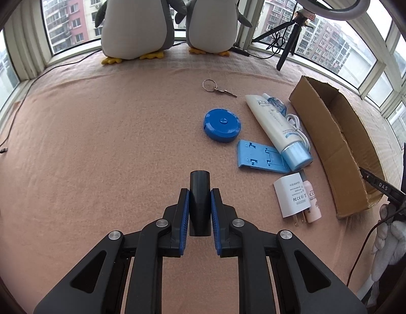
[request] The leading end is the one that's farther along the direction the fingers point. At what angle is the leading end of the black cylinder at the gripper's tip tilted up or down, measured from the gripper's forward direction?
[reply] up by 48°
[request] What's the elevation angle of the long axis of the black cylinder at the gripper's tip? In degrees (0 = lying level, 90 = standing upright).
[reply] 4°
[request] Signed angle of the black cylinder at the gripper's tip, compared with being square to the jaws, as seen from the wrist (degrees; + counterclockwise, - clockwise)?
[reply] -4
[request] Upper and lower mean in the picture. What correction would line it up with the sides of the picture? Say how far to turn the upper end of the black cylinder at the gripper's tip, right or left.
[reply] turn it left by 3°
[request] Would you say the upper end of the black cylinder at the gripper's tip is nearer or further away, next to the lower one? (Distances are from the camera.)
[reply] further away
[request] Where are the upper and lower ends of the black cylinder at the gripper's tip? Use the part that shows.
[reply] (201, 170) and (198, 236)
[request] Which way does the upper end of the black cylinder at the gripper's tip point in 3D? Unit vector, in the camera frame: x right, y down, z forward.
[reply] [0.04, -0.91, 0.42]
